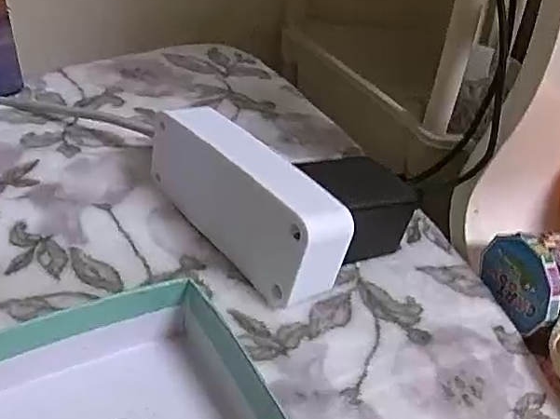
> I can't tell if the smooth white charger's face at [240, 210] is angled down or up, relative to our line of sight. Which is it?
Down.
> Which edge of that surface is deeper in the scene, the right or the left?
Left.
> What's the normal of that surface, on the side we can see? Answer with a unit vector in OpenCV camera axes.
x=-0.74, y=0.16, z=-0.65
